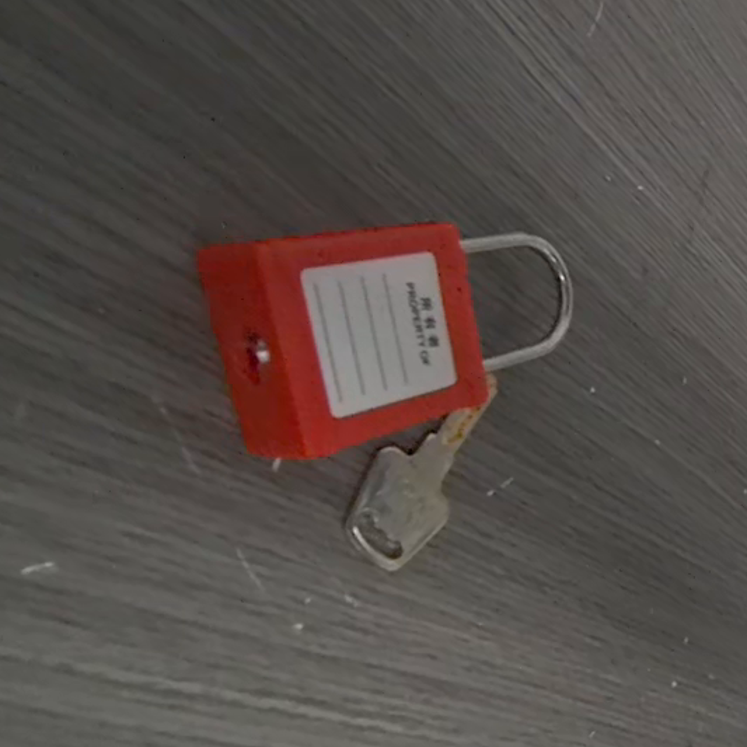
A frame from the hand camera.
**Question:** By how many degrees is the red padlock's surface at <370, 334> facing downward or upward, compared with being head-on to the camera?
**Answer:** 2 degrees upward

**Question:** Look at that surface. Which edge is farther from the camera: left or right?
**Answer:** the right edge

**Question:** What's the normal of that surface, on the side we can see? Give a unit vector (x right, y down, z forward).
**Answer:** x=0.59, y=0.00, z=-0.81

